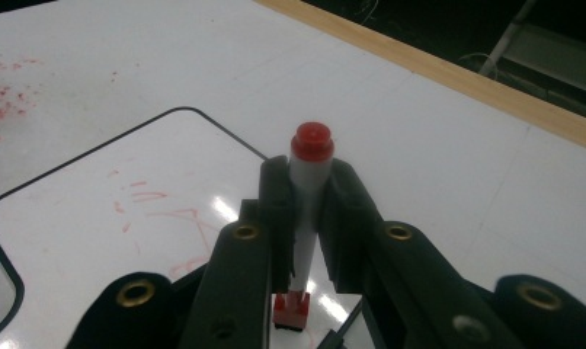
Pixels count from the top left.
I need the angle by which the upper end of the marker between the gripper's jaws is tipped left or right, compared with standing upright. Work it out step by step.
Ends: upper x=316, y=122; lower x=293, y=329
Axis, lower to upper (right, down, forward): [0.07, -0.85, -0.52]
Up: [0.12, -0.66, -0.74]
Result: left by 7°
